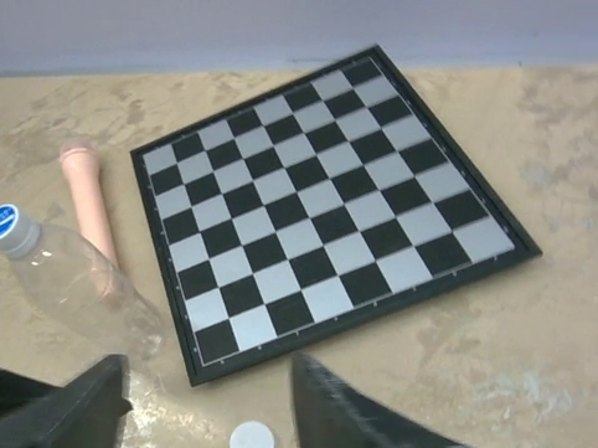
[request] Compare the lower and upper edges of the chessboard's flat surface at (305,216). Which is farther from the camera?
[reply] the upper edge
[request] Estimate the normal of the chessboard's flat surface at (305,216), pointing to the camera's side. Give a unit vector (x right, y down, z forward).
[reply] x=-0.13, y=-0.57, z=-0.81
